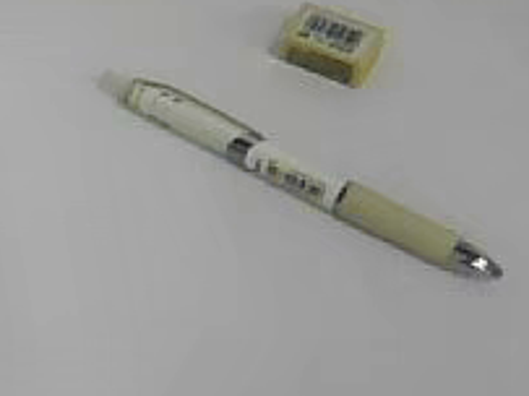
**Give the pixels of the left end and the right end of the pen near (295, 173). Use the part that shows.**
(105, 74) and (499, 279)

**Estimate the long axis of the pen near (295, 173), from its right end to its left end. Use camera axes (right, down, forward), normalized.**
x=-0.85, y=-0.47, z=0.24

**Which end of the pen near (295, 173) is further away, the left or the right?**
Left.

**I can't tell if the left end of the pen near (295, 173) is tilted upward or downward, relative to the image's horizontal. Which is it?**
Up.

